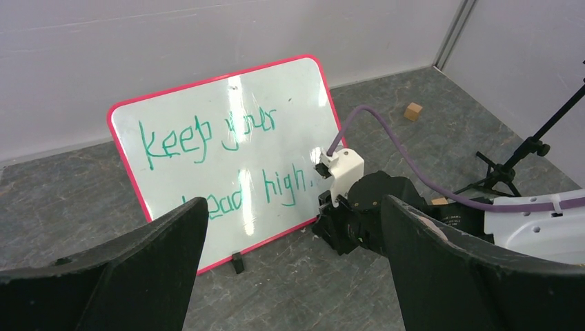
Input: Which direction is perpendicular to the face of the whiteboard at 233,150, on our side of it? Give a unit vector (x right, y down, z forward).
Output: [0.28, 0.05, -0.96]
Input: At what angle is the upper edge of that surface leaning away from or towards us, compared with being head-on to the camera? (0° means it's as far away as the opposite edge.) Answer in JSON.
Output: {"direction": "none", "degrees": 0}
